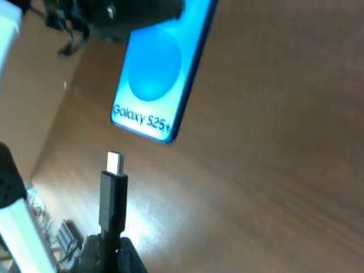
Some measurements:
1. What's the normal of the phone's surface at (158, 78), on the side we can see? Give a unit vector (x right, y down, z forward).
[-0.50, -0.09, -0.86]
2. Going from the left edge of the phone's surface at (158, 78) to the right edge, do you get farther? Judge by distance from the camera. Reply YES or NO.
NO
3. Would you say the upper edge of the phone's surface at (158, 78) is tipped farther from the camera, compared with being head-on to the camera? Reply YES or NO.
YES
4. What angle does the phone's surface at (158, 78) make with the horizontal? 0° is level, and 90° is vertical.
13 degrees
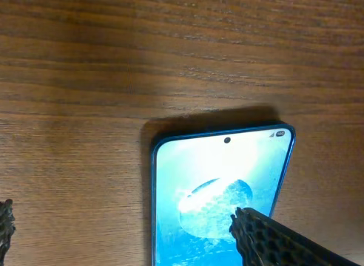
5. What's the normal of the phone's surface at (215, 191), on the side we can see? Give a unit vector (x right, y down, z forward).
[0.34, 0.43, -0.84]
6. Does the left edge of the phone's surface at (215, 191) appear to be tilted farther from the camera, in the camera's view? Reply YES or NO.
NO
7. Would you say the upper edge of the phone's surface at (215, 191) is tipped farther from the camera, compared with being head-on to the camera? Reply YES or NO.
NO
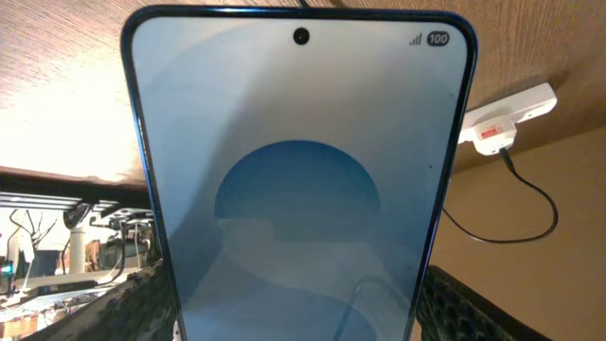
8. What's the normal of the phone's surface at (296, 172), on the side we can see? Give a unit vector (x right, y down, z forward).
[0.03, 0.41, -0.91]
